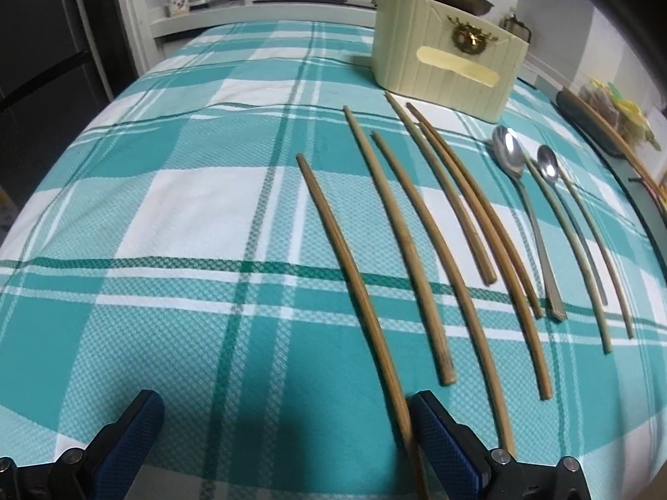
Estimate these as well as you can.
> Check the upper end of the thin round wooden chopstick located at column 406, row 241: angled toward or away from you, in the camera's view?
Away
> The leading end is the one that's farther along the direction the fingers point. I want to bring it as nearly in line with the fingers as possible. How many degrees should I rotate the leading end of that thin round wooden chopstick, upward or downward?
Turn it down by 49°
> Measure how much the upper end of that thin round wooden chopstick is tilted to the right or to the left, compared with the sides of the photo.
Left by 21°
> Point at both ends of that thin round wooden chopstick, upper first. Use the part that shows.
column 342, row 107 and column 447, row 385
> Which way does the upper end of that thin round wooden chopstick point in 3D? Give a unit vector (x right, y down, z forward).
(-0.17, -0.80, 0.58)
